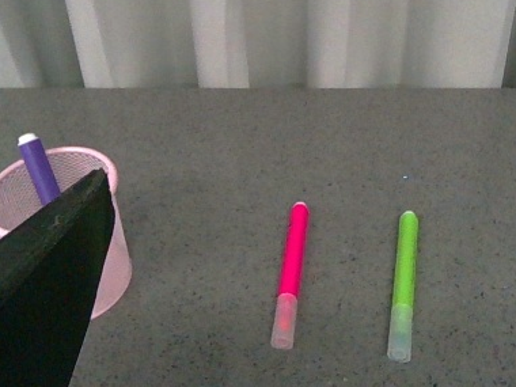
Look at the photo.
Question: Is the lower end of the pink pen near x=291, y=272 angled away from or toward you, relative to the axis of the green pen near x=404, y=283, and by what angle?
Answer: 0°

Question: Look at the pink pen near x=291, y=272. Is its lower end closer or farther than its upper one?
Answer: closer

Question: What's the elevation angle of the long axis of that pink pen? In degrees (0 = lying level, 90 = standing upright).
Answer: 2°

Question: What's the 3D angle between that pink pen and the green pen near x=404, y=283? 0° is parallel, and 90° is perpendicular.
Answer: 7°

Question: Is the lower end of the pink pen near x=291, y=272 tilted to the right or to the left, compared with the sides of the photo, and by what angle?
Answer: left by 8°

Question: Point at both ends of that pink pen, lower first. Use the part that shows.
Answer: x=280, y=349 and x=301, y=202

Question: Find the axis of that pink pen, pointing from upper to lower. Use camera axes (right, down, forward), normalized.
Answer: x=-0.17, y=0.70, z=-0.70

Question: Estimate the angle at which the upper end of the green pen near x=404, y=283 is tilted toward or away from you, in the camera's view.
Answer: away by 39°

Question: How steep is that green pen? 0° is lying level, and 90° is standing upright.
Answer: 0°

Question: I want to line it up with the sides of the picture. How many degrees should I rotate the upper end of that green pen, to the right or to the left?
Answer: turn it left by 4°

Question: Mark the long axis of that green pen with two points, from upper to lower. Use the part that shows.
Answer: x=409, y=210 and x=398, y=361

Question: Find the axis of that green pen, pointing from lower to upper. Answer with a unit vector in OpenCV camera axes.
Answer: x=0.28, y=-0.67, z=0.69

